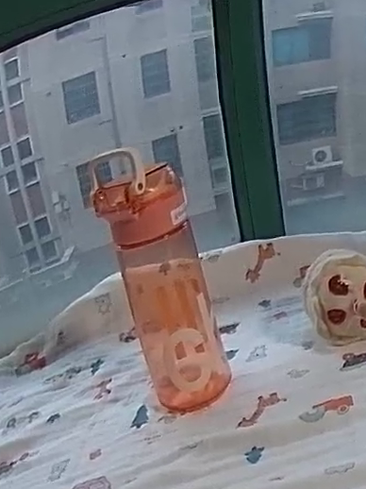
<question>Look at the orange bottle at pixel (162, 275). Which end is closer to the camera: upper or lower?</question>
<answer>Upper</answer>
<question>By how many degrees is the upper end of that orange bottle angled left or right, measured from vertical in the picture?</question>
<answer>14 deg left</answer>
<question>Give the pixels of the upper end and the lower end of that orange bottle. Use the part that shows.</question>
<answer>(134, 142) and (200, 407)</answer>
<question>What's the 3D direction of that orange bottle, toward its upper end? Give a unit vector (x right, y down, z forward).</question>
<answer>x=-0.25, y=-0.94, z=-0.24</answer>
